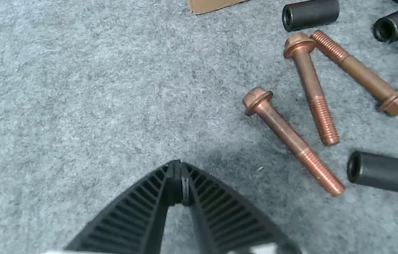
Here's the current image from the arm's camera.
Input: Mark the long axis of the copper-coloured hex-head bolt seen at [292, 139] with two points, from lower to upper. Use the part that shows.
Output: [340, 194] and [249, 91]
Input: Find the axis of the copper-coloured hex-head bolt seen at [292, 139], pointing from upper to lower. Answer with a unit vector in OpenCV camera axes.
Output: x=0.58, y=0.77, z=-0.28
